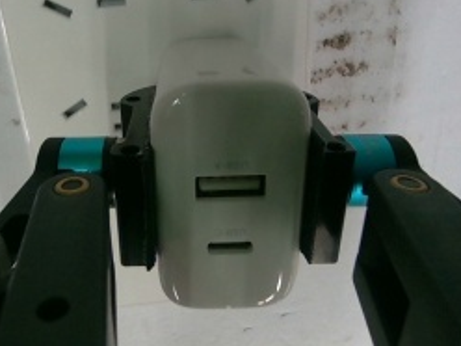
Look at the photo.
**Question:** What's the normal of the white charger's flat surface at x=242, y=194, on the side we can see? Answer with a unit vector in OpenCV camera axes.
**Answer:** x=0.16, y=0.46, z=-0.87

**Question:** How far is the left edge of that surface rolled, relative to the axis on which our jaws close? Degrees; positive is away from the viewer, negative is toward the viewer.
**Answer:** -2

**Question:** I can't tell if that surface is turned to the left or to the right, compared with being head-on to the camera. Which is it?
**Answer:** Right.

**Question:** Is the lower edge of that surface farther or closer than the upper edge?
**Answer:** Farther.

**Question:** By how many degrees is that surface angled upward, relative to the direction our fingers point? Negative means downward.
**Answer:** -2

